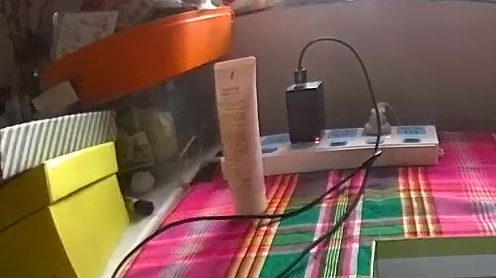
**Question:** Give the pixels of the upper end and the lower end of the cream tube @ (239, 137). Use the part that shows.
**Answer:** (234, 58) and (251, 216)

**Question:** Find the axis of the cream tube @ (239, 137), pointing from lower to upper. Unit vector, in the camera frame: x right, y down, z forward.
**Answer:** (-0.16, -0.97, -0.17)

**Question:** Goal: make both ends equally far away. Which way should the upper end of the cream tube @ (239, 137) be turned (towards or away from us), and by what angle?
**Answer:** Turn it 10 degrees away from us.

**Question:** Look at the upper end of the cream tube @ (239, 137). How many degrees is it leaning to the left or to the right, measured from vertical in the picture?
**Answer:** 6 degrees left.

